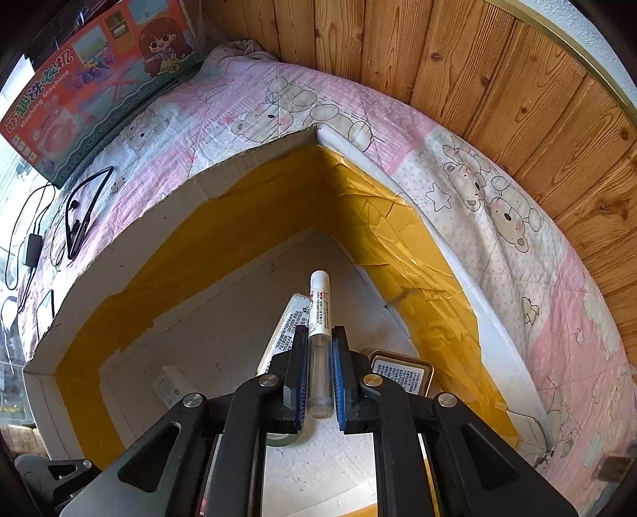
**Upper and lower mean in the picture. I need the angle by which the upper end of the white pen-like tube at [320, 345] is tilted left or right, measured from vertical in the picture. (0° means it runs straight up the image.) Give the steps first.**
Ends: upper [321, 271]; lower [319, 418]
Result: right by 1 deg

